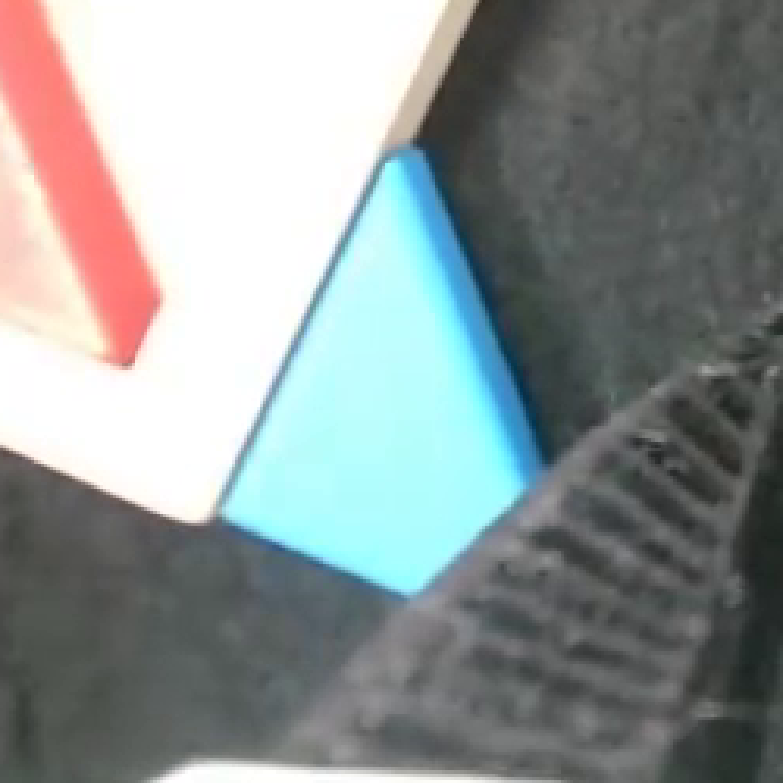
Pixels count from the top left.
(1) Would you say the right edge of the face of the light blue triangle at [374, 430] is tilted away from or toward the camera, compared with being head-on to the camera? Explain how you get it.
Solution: Normal (right, down, forward): x=-0.30, y=0.24, z=-0.92
Result: Toward the camera
